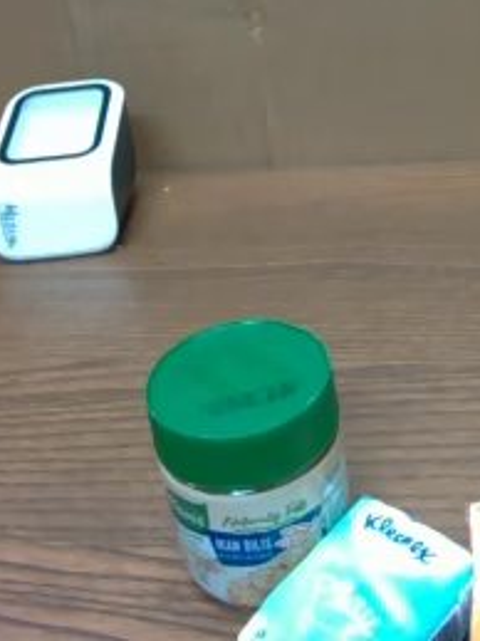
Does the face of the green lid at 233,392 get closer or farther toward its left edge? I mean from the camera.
Farther
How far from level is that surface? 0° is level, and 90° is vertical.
2 deg
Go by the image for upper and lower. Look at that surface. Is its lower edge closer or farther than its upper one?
Closer
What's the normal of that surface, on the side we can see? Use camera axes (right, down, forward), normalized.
(-0.15, -0.81, -0.57)
